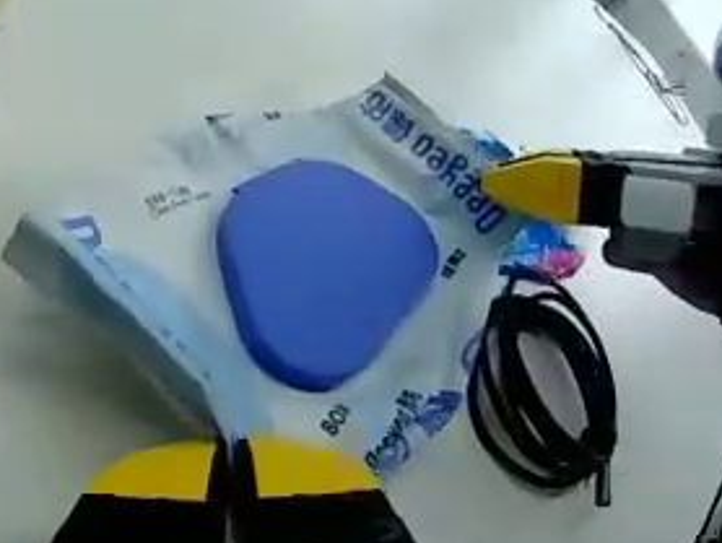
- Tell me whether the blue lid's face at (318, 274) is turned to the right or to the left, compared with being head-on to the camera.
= Right
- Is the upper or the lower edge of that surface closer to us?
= Lower
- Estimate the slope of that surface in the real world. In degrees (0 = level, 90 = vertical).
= 1 degree
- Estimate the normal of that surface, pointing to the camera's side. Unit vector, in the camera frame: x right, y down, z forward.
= (0.59, -0.44, -0.67)
